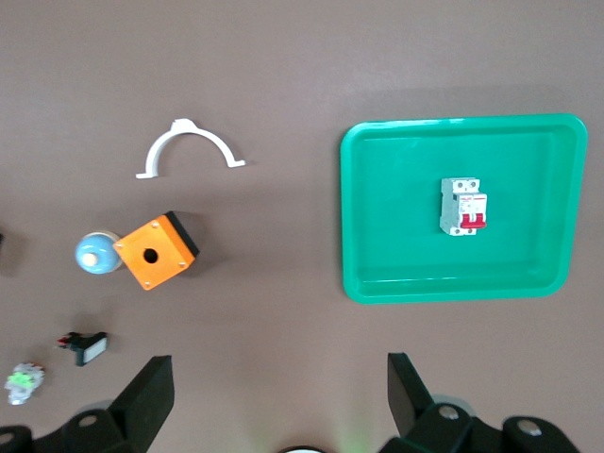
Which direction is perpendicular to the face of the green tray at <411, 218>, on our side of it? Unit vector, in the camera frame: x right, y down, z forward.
x=-0.01, y=0.24, z=-0.97
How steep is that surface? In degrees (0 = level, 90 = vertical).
0 degrees
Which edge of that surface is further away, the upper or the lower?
the lower edge
